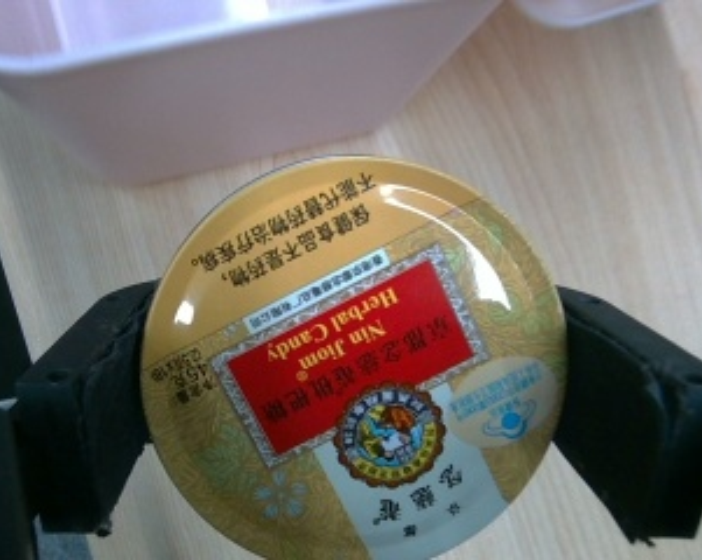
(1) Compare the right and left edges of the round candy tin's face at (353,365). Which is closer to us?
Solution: left
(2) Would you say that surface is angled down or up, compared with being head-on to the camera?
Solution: down
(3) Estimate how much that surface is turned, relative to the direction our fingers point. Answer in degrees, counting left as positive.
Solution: -2
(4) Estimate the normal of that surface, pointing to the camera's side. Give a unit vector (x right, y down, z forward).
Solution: [0.14, 0.08, -0.99]
